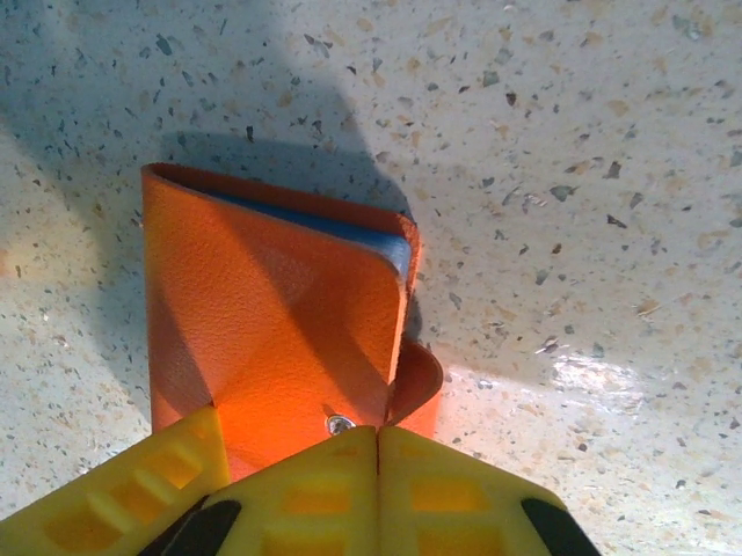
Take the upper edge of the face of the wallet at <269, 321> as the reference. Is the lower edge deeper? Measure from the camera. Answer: Yes
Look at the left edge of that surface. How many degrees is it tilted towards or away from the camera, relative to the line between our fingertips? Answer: 20° away from the camera
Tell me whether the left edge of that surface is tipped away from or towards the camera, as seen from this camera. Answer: Away from the camera
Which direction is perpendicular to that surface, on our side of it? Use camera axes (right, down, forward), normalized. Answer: x=-0.36, y=0.33, z=-0.88
